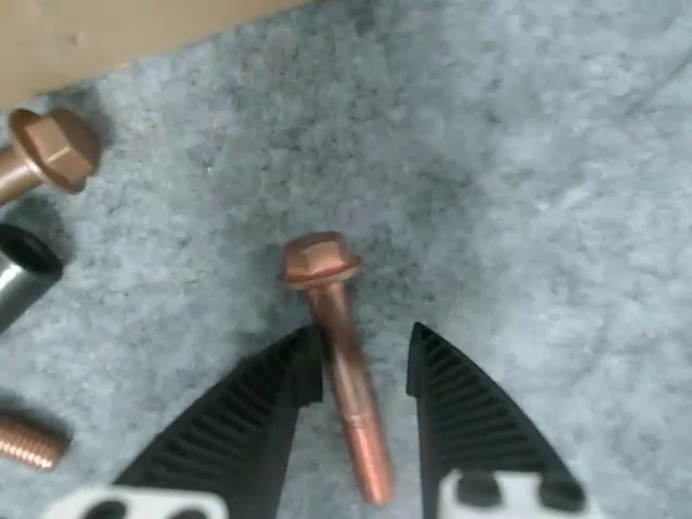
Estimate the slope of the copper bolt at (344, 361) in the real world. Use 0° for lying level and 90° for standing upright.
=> 6°
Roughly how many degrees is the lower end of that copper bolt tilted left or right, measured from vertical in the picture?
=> 14° right
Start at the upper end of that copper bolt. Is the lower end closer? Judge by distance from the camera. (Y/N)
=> N
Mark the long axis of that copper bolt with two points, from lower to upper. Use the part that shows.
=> (380, 504) and (312, 234)
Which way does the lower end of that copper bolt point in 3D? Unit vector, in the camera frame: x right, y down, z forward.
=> [0.22, 0.94, 0.26]
